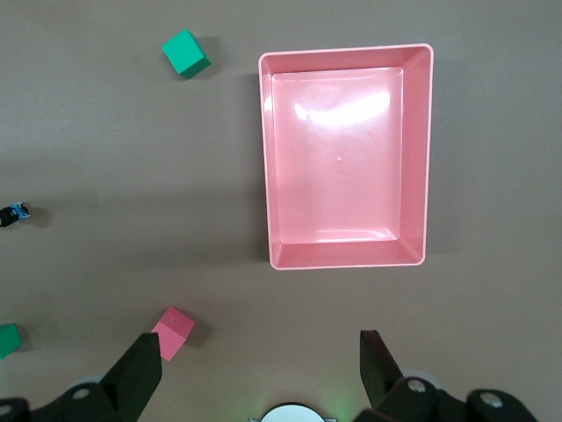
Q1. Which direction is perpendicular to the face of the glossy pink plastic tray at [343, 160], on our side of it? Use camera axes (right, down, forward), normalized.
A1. [-0.06, 0.23, -0.97]

